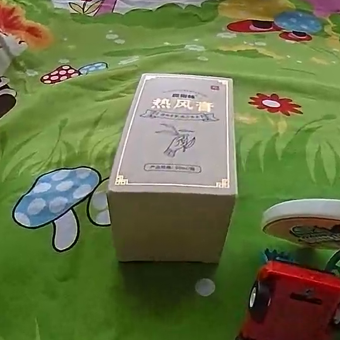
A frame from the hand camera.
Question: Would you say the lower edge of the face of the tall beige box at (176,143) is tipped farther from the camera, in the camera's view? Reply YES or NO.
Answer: NO

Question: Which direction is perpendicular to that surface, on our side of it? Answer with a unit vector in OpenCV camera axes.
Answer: (0.03, -0.71, -0.70)

